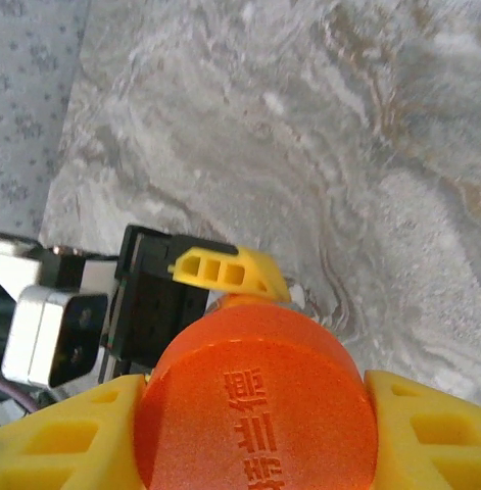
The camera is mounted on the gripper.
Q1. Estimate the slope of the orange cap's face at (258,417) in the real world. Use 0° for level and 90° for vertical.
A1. 40°.

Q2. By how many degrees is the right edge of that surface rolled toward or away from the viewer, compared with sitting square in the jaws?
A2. 2° toward.

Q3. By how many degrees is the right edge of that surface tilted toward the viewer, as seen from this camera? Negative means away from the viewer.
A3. 0

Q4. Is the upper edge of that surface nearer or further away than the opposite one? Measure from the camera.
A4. Nearer.

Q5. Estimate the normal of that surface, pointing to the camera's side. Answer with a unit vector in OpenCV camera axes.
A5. [-0.05, 0.13, -0.99]

